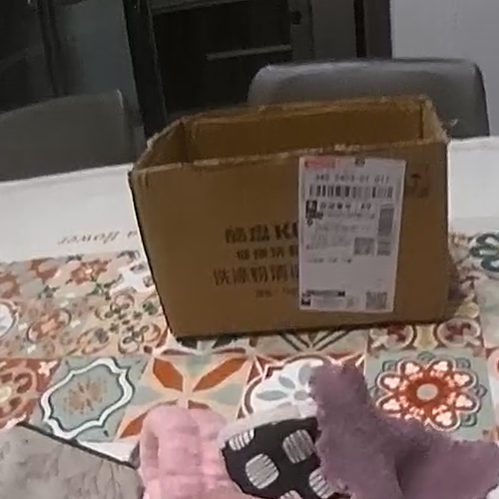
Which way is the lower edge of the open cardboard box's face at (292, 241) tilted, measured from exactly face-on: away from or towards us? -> Away.
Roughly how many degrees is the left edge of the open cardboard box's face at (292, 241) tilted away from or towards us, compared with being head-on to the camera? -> 6 deg away.
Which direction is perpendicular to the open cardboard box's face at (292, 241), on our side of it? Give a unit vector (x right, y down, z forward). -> [-0.15, 0.47, -0.87]
